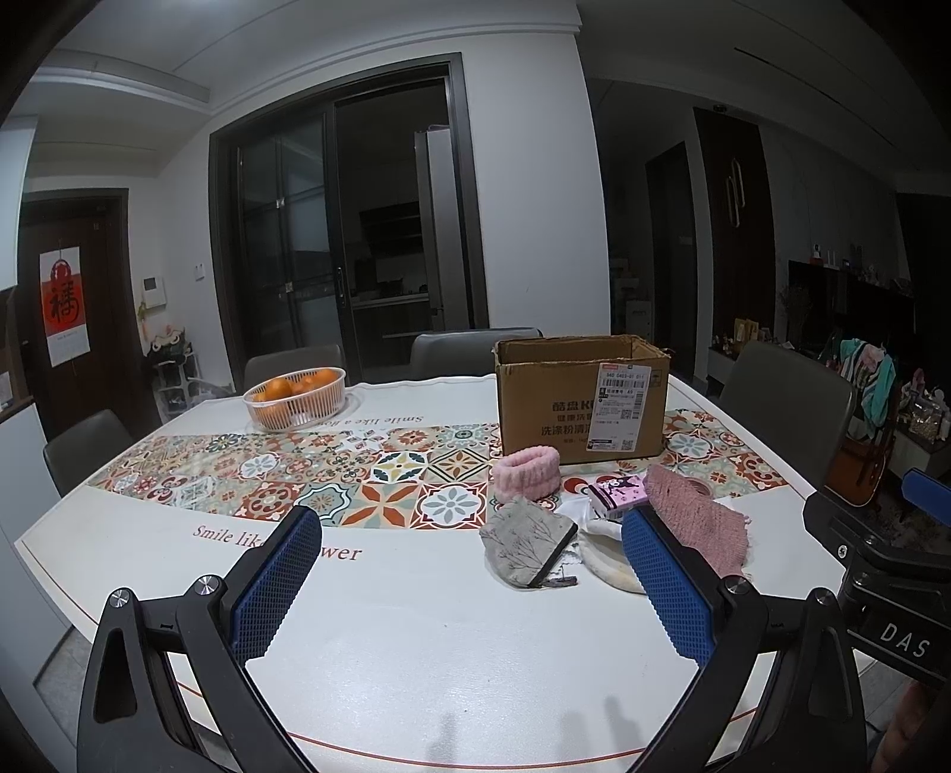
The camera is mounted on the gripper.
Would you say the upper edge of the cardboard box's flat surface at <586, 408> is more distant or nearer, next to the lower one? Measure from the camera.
Nearer

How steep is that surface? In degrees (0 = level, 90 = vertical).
89 deg

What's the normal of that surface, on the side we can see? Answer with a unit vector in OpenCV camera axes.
[-0.06, 0.34, -0.94]

